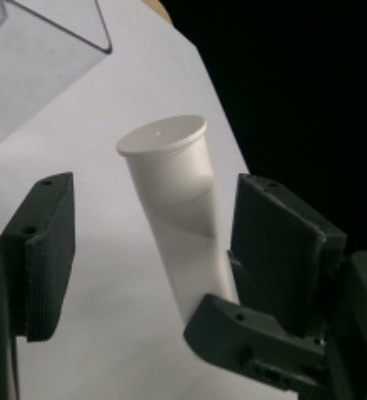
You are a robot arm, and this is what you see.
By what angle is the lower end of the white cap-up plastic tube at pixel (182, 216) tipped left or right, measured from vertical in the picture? Right by 16°
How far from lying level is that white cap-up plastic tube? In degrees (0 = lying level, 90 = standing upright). 19°
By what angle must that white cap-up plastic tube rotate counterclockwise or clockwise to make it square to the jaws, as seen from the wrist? Turn it clockwise by 18°
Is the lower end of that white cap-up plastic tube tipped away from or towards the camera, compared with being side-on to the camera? Away from the camera
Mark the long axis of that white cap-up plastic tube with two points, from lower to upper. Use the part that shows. (211, 314) and (154, 121)
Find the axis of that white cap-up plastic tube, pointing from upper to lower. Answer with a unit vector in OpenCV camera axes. (0.24, 0.84, 0.49)
